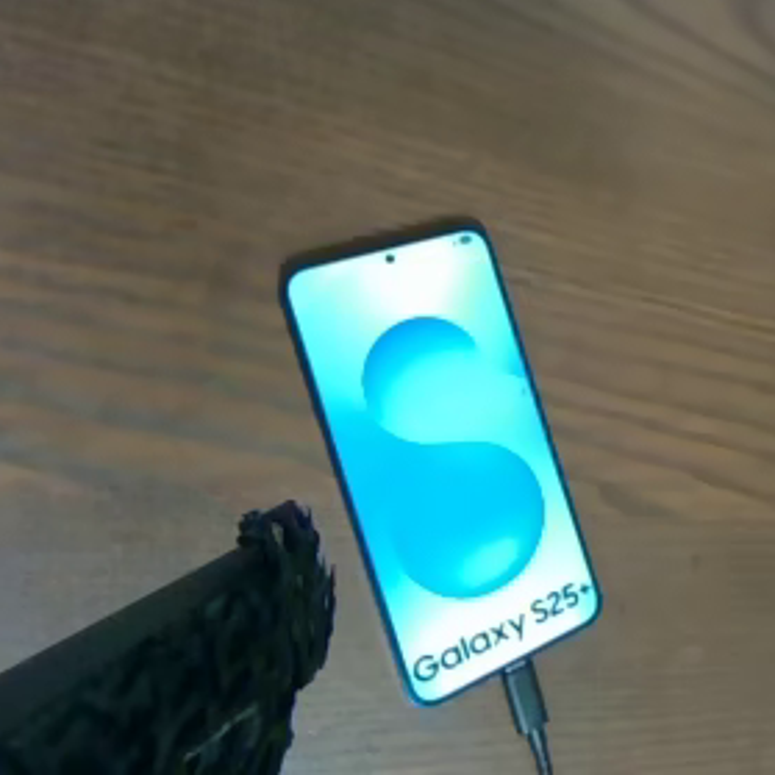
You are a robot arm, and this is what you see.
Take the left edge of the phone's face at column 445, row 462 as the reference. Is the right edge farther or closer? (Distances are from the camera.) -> Farther.
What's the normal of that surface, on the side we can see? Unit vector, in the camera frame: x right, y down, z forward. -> x=0.20, y=-0.04, z=-0.98
